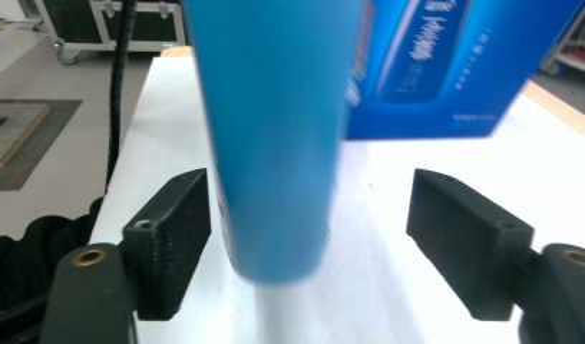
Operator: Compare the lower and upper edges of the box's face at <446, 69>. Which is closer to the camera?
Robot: the upper edge
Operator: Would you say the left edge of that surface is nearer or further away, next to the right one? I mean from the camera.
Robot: nearer
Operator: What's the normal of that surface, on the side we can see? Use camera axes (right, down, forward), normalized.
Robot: x=0.16, y=0.68, z=-0.71
